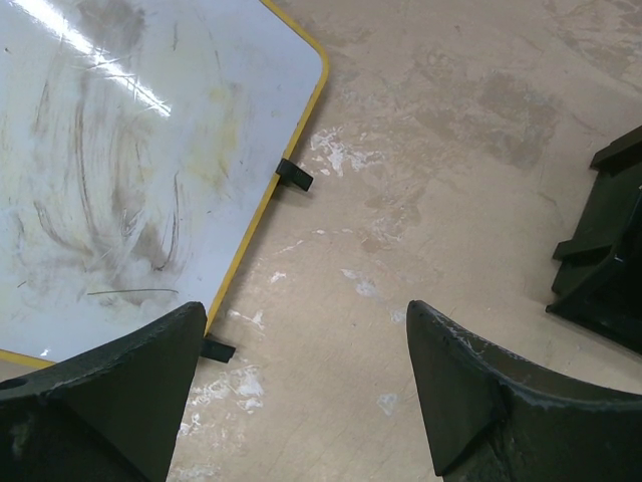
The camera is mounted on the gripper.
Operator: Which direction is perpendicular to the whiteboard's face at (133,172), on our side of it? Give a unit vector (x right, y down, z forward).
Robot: [0.51, 0.07, -0.86]
